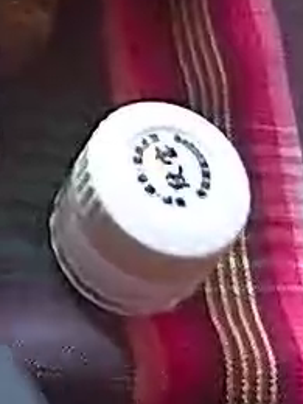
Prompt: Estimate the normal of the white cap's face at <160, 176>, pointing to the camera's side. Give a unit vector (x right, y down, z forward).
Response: x=0.37, y=-0.51, z=-0.78

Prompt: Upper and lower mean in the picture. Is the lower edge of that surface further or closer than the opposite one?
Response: closer

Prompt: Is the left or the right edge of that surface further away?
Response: right

